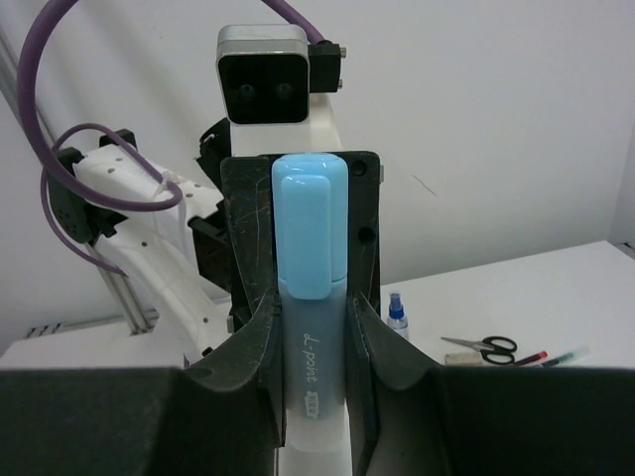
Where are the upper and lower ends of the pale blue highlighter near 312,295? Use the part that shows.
305,153 and 320,451

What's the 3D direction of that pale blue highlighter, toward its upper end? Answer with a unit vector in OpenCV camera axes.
(-0.04, -0.96, -0.29)

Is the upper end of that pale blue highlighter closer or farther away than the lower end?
closer

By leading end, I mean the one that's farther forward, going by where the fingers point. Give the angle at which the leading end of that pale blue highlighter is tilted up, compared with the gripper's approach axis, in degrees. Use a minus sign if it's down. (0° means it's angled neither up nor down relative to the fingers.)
59

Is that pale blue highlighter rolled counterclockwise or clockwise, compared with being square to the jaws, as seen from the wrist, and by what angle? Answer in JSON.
{"direction": "counterclockwise", "degrees": 2}

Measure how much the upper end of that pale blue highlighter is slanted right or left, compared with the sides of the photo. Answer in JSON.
{"direction": "left", "degrees": 3}

